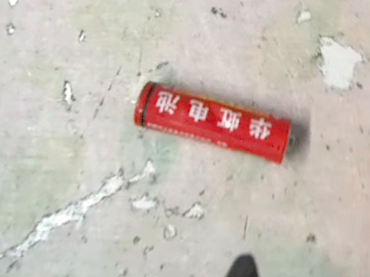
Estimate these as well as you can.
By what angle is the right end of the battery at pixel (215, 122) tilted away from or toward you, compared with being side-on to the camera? 6° toward
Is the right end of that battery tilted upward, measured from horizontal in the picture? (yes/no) no
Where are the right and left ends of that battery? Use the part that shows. (290, 143) and (137, 100)
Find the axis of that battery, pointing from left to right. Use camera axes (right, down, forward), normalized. [0.95, 0.27, -0.15]
